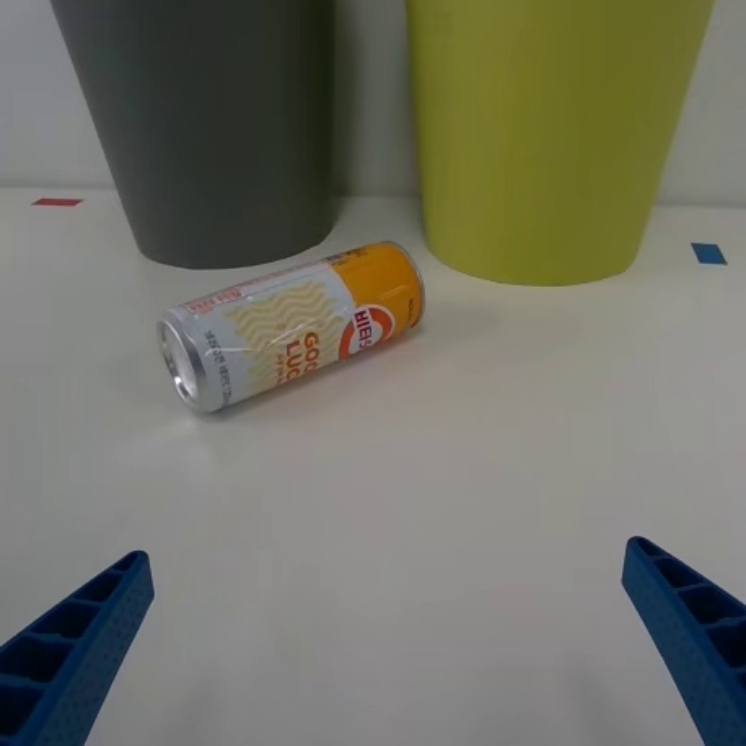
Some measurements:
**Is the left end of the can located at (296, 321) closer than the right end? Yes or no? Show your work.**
Ends: left (168, 370); right (420, 275)
Axis, right to left (right, down, forward): [-0.80, 0.36, -0.48]
Result: Yes

